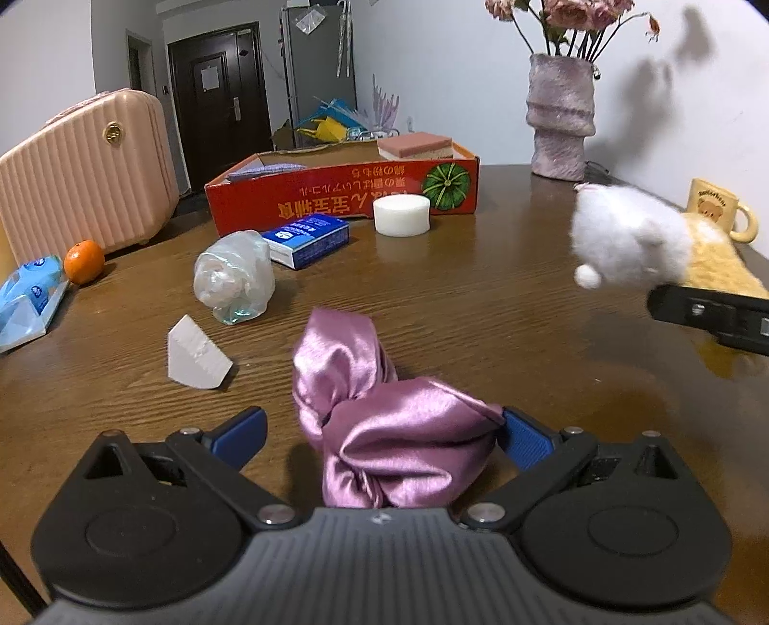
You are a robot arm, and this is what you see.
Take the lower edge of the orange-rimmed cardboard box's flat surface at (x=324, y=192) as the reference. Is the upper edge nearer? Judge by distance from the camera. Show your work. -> Normal (right, down, forward): (0.05, 0.60, -0.80)
Result: yes
